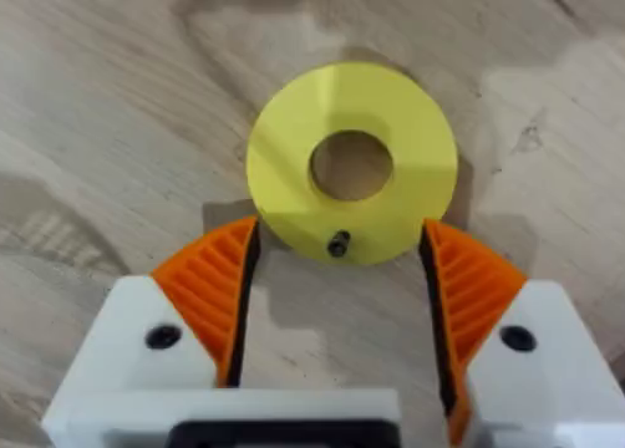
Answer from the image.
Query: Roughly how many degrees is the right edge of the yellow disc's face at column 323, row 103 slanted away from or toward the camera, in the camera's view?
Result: Toward by 3 degrees
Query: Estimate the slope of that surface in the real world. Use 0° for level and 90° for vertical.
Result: 0 degrees
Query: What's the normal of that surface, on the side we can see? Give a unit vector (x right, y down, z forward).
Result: (-0.08, 0.38, -0.92)
